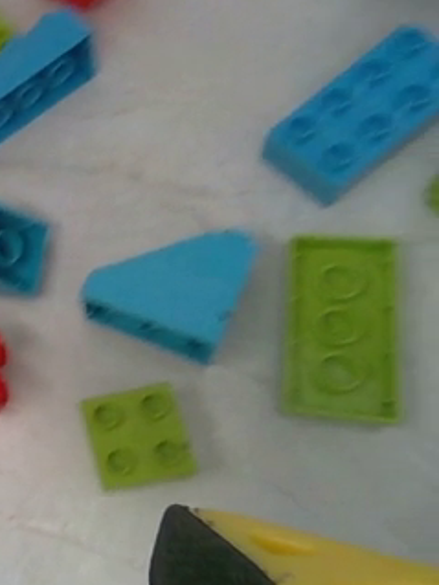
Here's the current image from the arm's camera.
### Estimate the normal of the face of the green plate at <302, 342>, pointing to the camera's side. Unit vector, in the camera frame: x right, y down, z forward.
x=0.03, y=-0.33, z=-0.95

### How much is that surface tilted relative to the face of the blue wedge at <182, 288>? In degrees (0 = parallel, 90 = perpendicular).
3 deg

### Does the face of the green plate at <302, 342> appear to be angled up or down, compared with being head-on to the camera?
up

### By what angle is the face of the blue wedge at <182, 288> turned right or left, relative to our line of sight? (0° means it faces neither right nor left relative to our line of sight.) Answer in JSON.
{"direction": "right", "degrees": 2}

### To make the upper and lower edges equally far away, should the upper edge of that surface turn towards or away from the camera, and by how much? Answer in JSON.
{"turn": "towards", "degrees": 19}

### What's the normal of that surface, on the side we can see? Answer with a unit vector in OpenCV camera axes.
x=0.08, y=-0.32, z=-0.95

